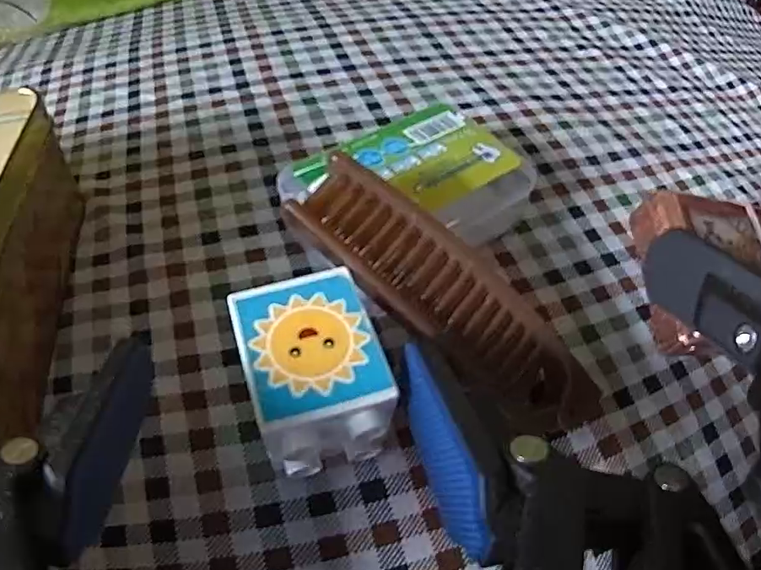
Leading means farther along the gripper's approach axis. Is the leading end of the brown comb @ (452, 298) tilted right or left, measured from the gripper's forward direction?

Left.

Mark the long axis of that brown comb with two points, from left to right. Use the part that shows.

(311, 171) and (587, 428)

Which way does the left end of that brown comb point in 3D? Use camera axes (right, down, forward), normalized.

x=-0.73, y=-0.68, z=0.06

